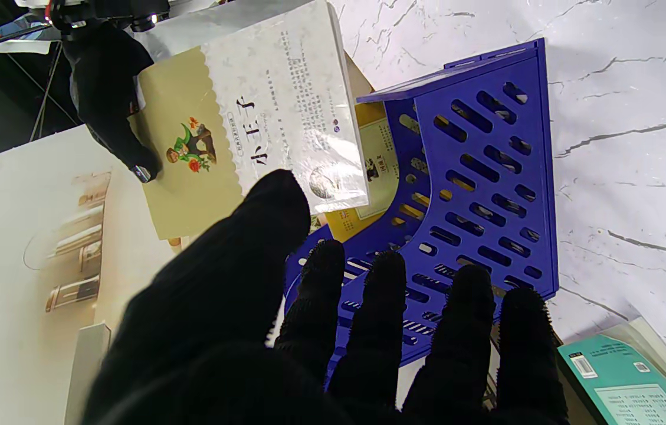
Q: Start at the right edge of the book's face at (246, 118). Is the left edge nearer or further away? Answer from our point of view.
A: Further away.
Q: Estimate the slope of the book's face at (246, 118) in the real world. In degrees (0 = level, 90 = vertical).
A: 62 degrees.
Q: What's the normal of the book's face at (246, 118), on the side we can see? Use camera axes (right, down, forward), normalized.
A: (-0.33, 0.26, -0.91)
